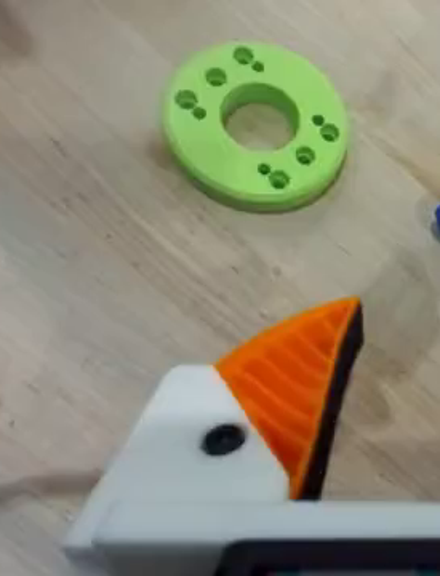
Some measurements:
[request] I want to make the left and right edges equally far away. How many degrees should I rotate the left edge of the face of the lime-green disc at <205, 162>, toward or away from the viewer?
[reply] Turn it toward the viewer by 2 degrees
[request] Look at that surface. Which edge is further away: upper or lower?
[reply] Upper
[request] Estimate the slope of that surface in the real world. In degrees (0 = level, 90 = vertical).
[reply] 0 degrees
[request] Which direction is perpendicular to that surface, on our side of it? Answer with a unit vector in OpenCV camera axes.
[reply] [-0.02, -0.22, -0.97]
